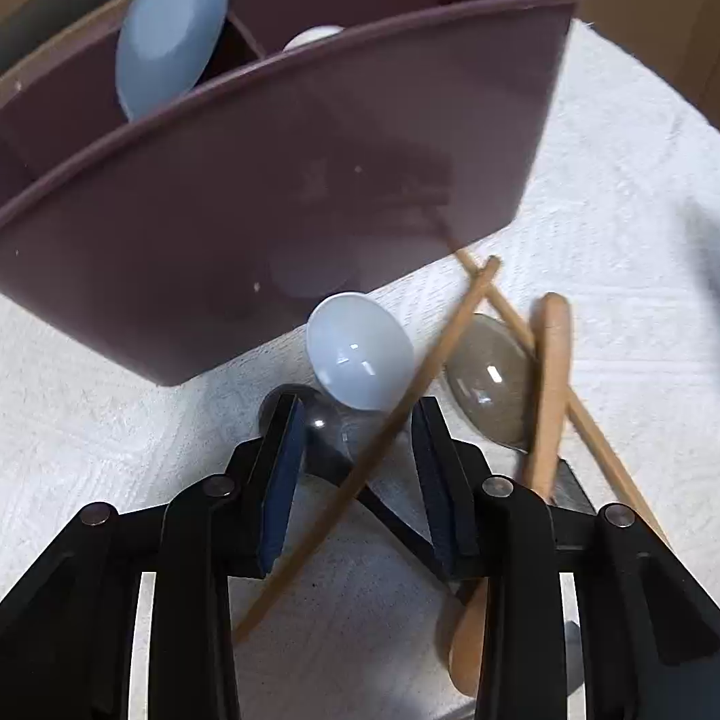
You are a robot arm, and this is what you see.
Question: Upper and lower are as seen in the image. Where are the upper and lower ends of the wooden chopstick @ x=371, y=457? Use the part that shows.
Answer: x=495, y=256 and x=230, y=641

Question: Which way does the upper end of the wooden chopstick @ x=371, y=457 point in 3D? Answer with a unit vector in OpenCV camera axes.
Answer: (0.56, -0.82, 0.16)

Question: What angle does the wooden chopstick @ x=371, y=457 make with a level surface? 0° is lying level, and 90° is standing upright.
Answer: 2°

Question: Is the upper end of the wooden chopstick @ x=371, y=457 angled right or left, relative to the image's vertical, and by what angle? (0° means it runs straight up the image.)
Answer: 35° right

